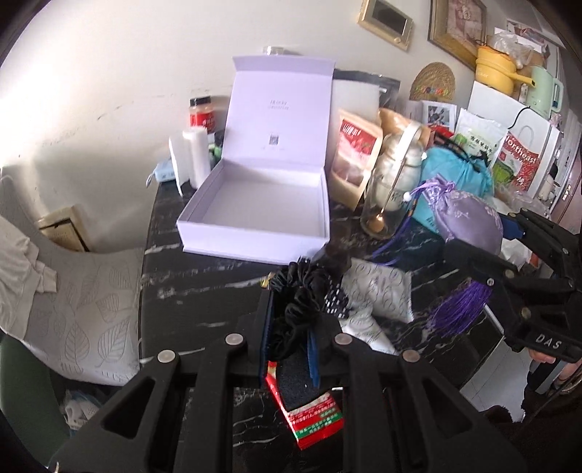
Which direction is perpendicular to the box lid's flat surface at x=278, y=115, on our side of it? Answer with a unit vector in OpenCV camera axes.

[-0.02, 0.19, -0.98]

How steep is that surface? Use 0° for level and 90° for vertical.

56 degrees

